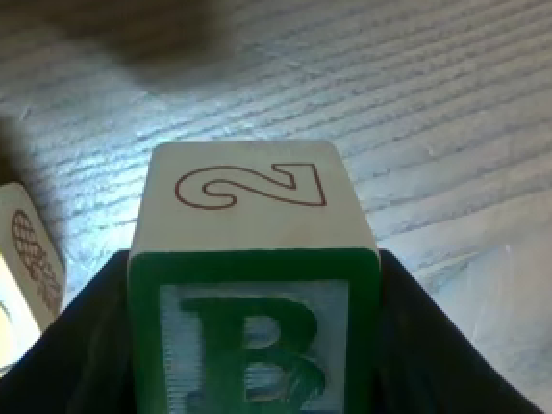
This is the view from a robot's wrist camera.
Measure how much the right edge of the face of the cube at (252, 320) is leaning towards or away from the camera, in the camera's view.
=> 4 degrees away
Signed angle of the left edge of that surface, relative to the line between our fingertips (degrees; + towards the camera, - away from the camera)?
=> 2
